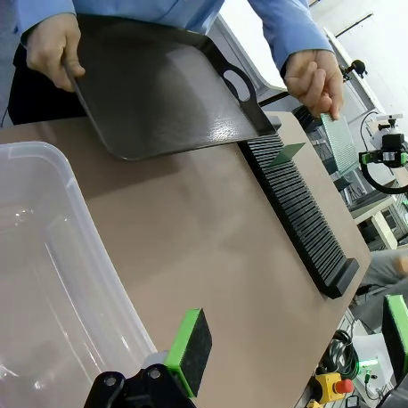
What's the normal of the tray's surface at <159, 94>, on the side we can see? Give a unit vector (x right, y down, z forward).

(0.63, -0.44, -0.64)

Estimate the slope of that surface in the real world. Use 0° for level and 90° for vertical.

2 deg

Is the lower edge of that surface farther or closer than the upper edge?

Closer

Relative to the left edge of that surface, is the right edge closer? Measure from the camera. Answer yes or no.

No

